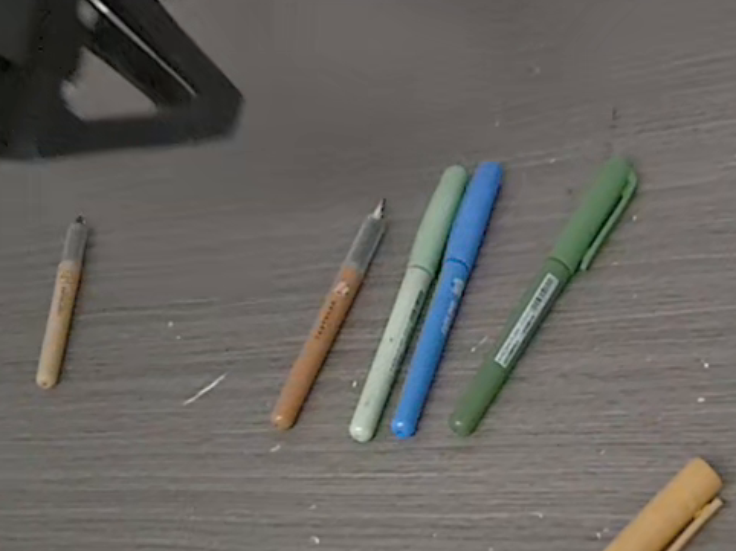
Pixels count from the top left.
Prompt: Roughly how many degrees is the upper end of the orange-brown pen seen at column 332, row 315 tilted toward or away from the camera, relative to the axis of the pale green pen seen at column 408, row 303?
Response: toward the camera by 1°

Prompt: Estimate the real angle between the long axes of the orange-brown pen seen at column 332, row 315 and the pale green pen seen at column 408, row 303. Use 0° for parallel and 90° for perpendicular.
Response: 4°

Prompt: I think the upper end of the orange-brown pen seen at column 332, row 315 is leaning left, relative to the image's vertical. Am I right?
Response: no

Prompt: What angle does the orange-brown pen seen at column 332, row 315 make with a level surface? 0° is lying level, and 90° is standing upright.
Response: 1°

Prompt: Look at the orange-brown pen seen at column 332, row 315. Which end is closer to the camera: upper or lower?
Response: the lower end

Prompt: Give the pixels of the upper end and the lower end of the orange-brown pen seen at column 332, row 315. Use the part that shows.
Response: column 386, row 201 and column 277, row 429

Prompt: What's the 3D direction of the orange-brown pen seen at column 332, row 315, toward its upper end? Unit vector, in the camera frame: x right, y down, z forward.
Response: [0.39, -0.77, 0.50]

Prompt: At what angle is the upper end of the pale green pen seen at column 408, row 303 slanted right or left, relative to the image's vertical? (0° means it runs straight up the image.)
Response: right by 19°

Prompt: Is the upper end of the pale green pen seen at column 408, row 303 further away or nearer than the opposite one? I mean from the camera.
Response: further away

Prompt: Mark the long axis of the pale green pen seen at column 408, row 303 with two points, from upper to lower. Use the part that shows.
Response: column 457, row 164 and column 359, row 441

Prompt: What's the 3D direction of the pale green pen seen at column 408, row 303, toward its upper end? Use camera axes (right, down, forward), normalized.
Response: [0.32, -0.79, 0.52]

